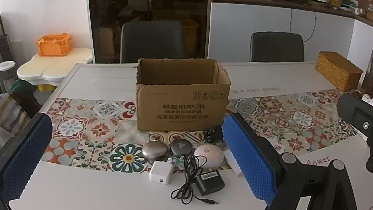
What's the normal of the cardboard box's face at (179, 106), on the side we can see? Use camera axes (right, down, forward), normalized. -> x=0.11, y=0.61, z=-0.78
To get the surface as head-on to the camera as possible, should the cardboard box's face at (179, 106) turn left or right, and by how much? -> Turn it 6° left.
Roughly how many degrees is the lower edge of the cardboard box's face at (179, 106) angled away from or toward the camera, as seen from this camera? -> 38° away.
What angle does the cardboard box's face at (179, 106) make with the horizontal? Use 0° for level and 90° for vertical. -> 89°.
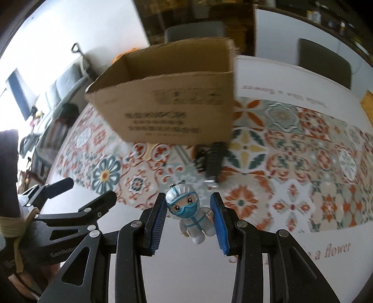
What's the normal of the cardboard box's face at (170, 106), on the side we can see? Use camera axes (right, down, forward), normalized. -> x=-0.22, y=0.86, z=-0.45
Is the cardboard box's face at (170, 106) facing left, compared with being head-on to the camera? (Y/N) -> Y
